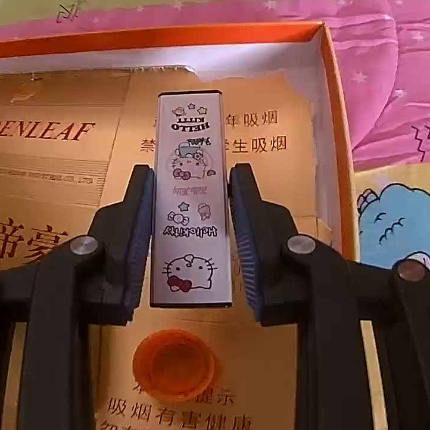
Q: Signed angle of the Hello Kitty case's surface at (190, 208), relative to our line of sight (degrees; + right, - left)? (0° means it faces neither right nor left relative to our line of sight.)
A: -4
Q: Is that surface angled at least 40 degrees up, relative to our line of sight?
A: No.
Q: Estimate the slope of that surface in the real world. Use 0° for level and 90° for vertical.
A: 6 degrees.
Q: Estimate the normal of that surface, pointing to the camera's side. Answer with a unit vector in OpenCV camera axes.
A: [-0.01, -0.26, -0.97]
